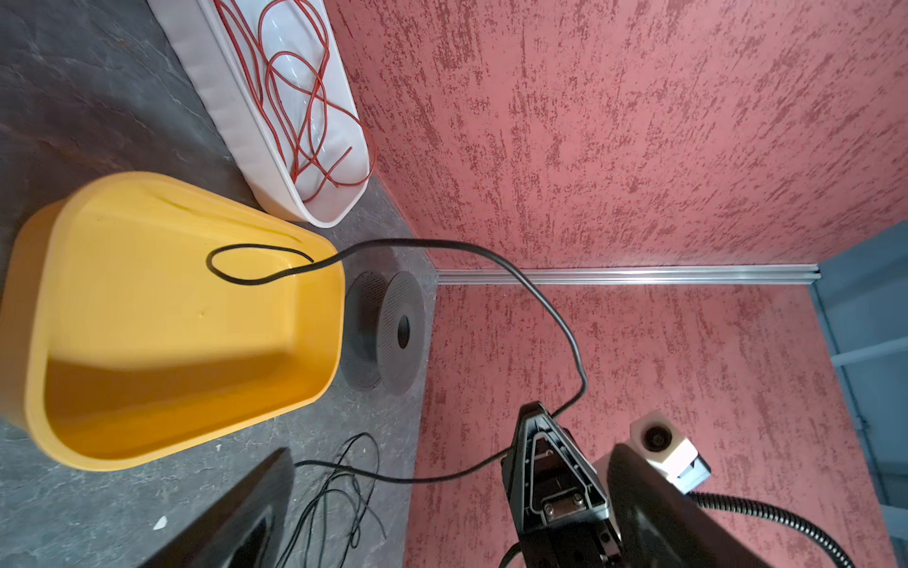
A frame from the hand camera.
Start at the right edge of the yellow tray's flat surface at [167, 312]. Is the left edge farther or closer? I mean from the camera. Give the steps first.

Normal (right, down, forward): (0.97, 0.01, -0.26)
Result: Closer.

